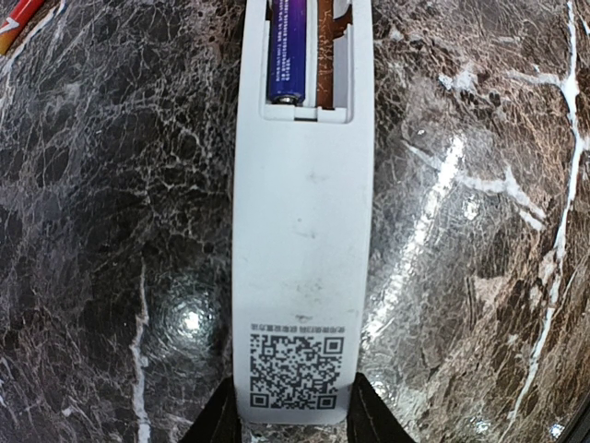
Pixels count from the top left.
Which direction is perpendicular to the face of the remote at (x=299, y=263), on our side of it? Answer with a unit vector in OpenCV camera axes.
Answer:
x=0.02, y=0.07, z=-1.00
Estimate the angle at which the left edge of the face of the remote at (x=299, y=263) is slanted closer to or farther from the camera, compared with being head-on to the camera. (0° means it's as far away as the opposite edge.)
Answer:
closer by 2°
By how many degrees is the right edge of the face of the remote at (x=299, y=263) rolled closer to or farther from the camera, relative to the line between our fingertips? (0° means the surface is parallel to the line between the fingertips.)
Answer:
farther by 1°
